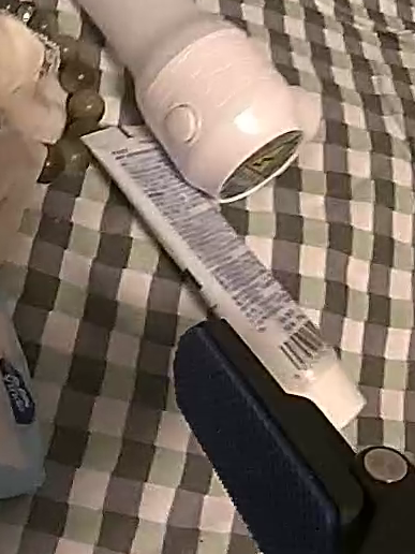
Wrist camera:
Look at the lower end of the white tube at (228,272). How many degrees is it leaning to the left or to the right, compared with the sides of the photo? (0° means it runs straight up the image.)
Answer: 40 degrees to the right.
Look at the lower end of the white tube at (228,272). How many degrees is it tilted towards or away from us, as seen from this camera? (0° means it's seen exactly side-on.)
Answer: 12 degrees towards us.
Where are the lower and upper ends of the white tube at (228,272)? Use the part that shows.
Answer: (348,422) and (99,125)
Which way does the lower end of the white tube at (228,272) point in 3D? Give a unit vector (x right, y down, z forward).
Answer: (0.64, 0.74, -0.20)
